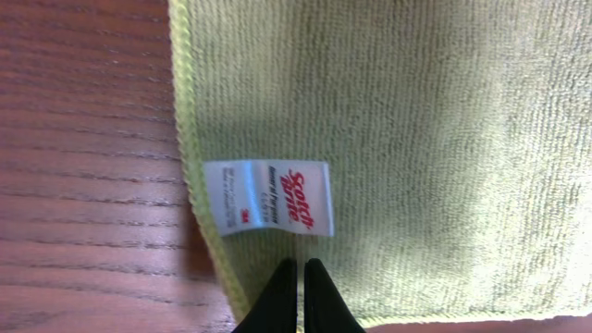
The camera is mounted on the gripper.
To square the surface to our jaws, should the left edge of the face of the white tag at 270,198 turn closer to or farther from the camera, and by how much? turn it farther from the camera by 6°
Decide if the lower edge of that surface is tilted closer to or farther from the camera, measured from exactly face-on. farther
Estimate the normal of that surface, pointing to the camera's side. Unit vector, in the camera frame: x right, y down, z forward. (0.09, 0.21, -0.97)
